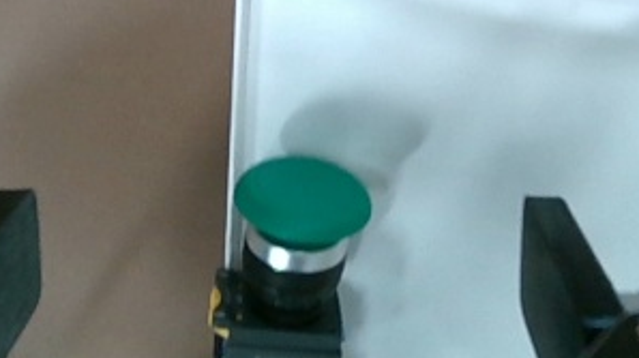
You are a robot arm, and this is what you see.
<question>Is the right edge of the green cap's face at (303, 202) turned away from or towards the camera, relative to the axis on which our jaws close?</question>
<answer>Away from the camera</answer>
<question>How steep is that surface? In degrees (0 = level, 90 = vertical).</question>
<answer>68°</answer>
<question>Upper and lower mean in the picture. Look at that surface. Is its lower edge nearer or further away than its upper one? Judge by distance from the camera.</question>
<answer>Nearer</answer>
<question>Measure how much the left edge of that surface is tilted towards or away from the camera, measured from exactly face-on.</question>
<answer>Towards the camera by 13°</answer>
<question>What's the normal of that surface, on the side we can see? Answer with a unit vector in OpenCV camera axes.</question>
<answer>(0.20, -0.59, -0.78)</answer>
